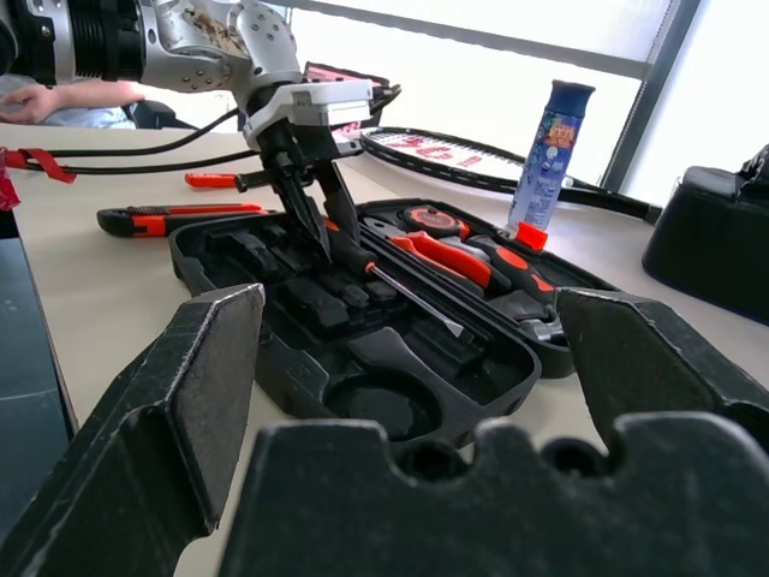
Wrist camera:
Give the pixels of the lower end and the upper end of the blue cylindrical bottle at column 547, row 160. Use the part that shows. column 524, row 230 and column 573, row 82
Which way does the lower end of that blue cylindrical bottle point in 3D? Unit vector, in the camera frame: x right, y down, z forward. x=-0.19, y=0.89, z=0.42
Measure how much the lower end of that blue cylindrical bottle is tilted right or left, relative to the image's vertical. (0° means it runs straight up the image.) Left by 18°.
